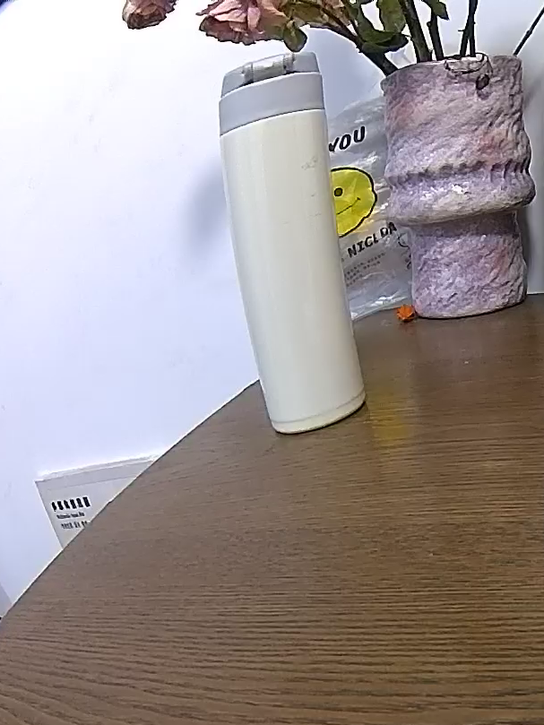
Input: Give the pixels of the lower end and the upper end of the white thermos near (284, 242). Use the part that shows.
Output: (319, 429) and (270, 55)
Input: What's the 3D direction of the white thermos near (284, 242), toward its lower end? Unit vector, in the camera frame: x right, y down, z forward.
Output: (0.26, 0.94, 0.23)
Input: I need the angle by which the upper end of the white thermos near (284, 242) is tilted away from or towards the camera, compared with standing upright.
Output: Towards by 1°.
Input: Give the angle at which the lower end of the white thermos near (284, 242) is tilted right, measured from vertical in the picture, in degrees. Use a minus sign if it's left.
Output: 7
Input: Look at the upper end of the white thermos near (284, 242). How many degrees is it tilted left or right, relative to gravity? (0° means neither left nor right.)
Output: 0°.
